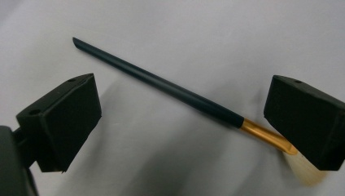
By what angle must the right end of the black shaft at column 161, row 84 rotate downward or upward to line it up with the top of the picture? turn it 26° upward
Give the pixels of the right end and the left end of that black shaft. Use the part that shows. column 242, row 124 and column 72, row 41
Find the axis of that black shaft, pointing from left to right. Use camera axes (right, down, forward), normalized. [0.90, 0.44, 0.00]
